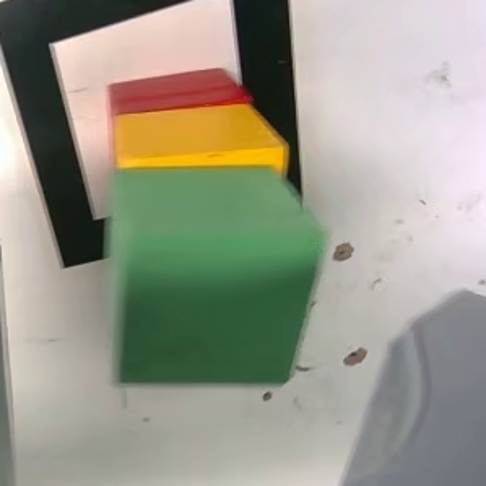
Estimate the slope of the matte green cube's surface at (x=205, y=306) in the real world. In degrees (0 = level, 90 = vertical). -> 4°.
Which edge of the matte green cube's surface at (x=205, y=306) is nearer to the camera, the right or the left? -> Left.
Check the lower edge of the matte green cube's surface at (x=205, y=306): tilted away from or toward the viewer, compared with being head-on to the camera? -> Away.
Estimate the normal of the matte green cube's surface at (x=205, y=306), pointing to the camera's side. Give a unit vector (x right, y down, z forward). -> (0.19, 0.47, -0.86)
